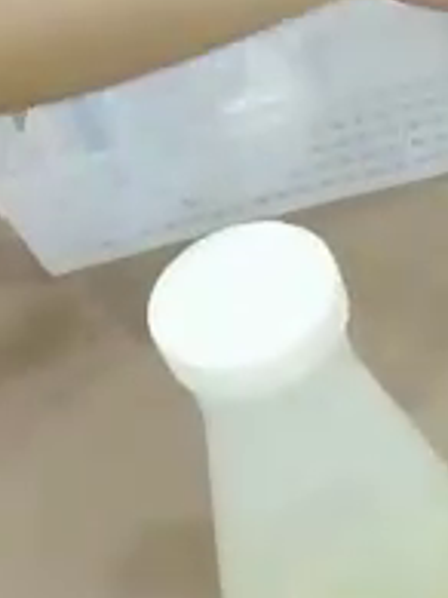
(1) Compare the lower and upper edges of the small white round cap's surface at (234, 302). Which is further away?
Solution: The upper edge
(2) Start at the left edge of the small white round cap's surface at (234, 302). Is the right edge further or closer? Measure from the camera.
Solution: Closer
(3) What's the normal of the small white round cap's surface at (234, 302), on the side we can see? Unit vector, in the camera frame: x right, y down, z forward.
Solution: [-0.29, -0.64, -0.71]
